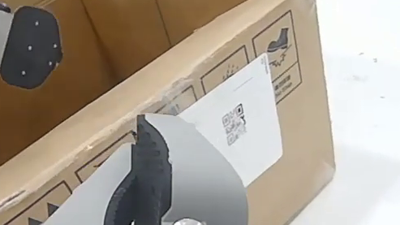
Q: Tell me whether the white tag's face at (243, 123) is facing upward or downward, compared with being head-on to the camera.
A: down
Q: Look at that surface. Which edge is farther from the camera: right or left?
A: right
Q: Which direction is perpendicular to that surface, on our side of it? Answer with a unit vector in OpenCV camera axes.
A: (0.60, 0.25, -0.76)
